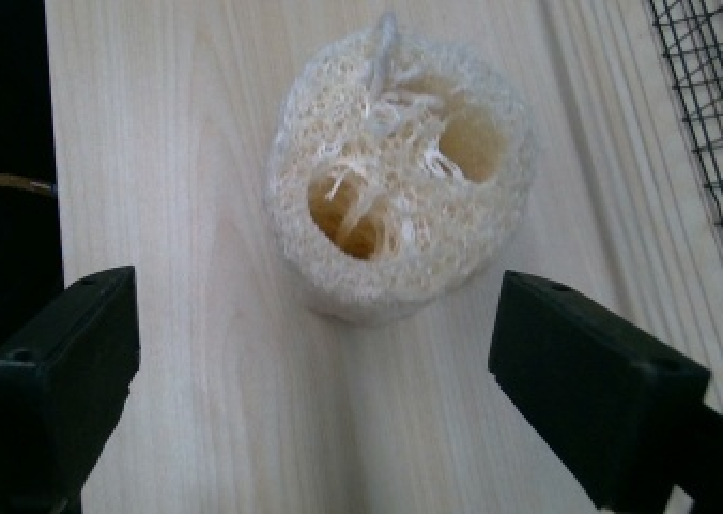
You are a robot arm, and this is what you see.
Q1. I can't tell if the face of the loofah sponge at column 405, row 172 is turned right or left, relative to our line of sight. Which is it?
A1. right

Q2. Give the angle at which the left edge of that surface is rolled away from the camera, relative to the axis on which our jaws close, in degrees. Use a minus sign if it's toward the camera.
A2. 2

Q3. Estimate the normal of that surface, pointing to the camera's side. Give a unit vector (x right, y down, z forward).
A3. [0.17, 0.05, -0.98]

